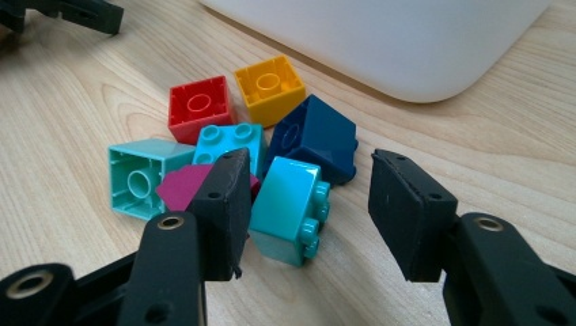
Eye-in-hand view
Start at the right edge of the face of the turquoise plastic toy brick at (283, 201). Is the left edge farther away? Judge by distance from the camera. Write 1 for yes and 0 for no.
1
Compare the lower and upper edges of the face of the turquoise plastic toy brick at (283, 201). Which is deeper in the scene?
upper
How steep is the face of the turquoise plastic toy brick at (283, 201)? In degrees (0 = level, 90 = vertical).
2°
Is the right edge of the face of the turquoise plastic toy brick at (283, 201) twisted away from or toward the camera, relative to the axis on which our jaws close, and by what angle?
9° toward
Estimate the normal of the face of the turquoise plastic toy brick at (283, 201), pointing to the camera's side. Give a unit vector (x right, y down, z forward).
[-0.15, -0.58, -0.80]
